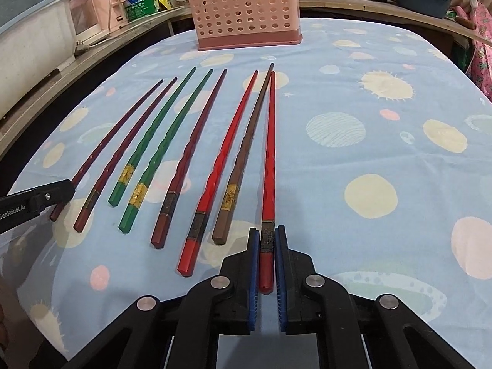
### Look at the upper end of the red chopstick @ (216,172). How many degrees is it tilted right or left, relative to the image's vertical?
right by 20 deg

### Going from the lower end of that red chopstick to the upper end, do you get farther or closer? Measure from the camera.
farther

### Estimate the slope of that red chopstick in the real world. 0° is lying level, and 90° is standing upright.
1 deg

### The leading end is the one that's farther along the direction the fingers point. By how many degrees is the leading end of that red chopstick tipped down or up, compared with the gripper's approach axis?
up by 34 deg

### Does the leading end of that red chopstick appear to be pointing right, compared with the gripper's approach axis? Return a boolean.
true

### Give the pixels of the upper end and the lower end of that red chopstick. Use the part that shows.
(256,71) and (183,275)

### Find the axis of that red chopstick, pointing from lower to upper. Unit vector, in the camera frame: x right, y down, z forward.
[0.19, -0.77, 0.61]

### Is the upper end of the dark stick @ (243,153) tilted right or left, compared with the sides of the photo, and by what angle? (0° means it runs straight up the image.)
right by 17 deg

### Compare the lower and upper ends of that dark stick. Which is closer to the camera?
lower

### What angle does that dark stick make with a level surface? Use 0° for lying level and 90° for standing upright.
1 deg

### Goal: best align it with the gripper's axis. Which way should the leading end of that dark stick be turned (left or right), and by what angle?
turn it left by 9 deg

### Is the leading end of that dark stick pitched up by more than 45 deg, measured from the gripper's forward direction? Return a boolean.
false

